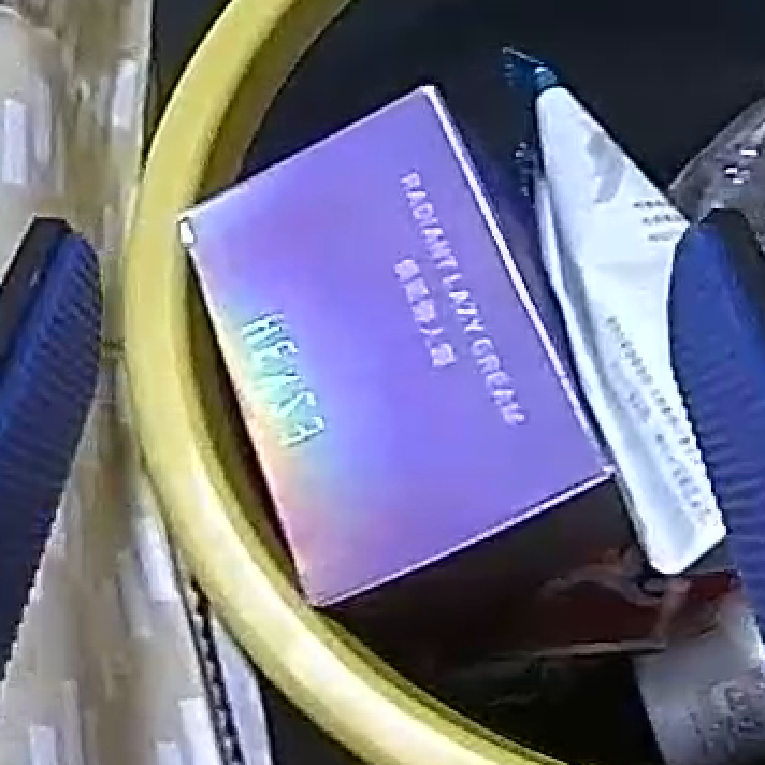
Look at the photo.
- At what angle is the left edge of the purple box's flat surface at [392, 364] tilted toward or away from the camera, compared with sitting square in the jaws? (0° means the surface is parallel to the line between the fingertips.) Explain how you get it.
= Normal (right, down, forward): x=-0.25, y=-0.23, z=-0.94
Line between the fingertips: x=1.00, y=0.00, z=0.02
Result: Away by 15 deg
